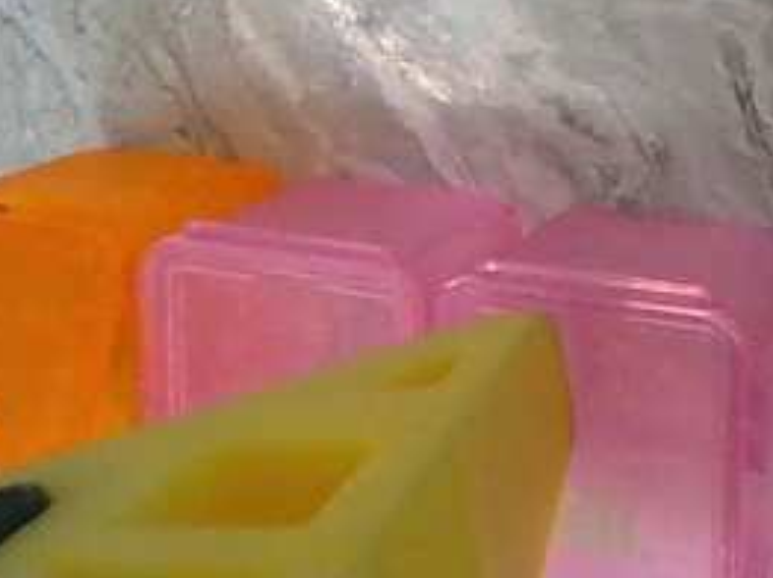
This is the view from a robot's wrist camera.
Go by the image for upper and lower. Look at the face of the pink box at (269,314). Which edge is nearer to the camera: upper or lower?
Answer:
upper
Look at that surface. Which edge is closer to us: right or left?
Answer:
right
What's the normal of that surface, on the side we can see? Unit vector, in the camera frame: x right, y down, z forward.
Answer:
(-0.49, 0.30, -0.82)
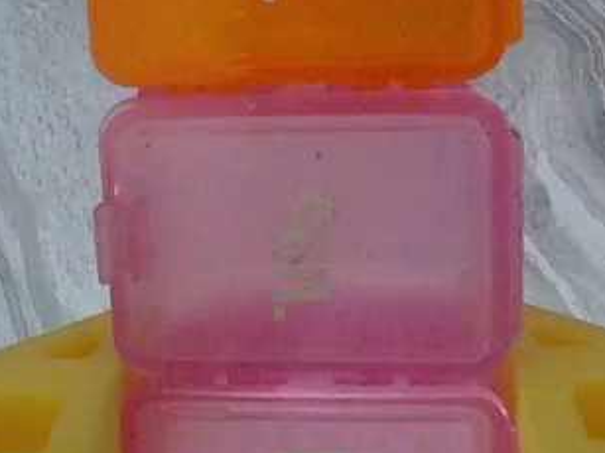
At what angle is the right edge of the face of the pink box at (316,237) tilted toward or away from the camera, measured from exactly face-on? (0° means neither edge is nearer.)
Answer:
5 degrees toward
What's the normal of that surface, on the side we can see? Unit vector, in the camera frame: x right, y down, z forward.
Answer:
(-0.10, 0.34, -0.94)
